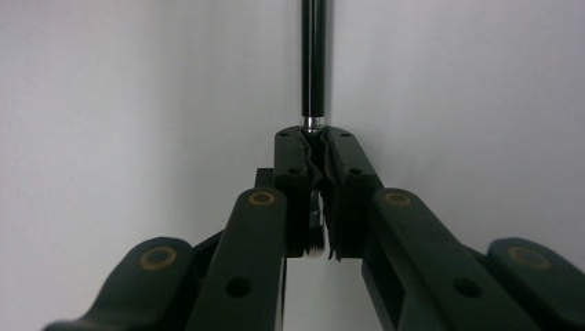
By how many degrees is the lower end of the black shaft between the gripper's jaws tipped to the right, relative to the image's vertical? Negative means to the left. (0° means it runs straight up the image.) 0
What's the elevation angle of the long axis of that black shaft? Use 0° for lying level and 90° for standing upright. 2°.
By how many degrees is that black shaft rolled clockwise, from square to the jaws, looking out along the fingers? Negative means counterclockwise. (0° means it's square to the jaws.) -1
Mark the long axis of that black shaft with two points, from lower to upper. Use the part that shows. (313, 116) and (313, 0)
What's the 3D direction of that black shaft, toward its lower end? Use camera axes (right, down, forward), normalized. [0.02, 0.97, 0.25]
